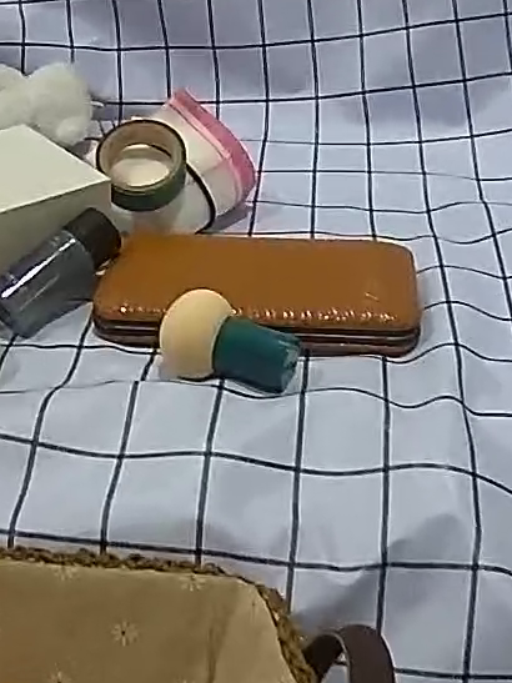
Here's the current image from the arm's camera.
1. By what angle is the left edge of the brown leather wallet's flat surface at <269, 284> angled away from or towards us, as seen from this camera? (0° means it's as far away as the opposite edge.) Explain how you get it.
Normal (right, down, forward): [0.00, -0.80, -0.60]
Result: 1 degree towards
